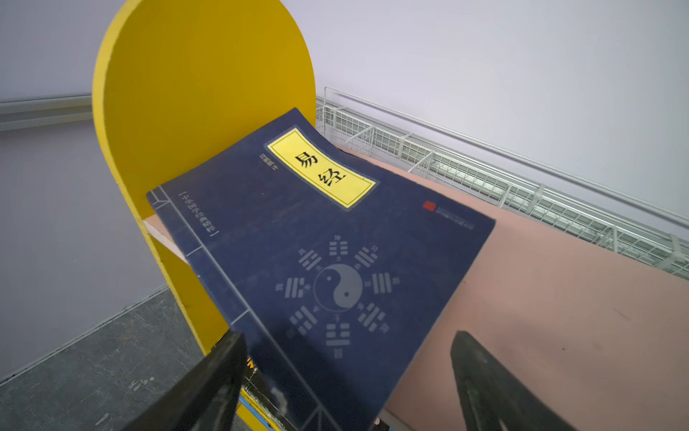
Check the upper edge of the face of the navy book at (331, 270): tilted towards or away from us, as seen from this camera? away
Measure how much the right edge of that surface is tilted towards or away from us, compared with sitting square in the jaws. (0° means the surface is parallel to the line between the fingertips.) 2 deg away
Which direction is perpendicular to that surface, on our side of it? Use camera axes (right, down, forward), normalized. x=0.03, y=-0.67, z=-0.75
